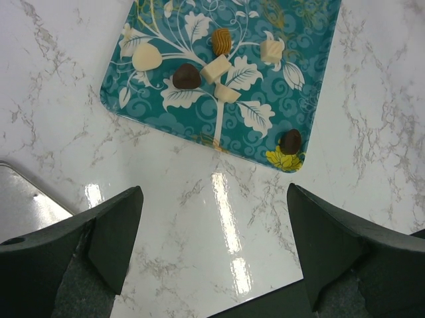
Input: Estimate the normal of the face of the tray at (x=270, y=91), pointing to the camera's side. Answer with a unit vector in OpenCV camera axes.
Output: (0.26, -0.07, -0.96)
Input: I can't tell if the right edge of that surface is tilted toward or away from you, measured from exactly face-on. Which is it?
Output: Away
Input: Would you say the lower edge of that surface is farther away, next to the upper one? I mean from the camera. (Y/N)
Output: N
